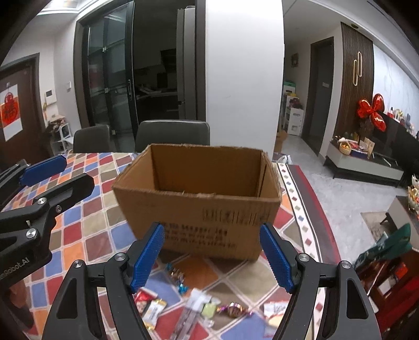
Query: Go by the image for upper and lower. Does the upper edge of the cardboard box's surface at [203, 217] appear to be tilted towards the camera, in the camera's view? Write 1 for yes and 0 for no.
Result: 1
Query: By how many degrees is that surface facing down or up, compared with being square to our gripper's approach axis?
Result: down by 20 degrees
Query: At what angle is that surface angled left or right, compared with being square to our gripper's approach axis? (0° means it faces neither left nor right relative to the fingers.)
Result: left by 8 degrees
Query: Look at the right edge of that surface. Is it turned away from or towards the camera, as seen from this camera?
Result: towards
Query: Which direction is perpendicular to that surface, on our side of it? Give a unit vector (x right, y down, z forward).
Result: x=-0.14, y=0.52, z=-0.84
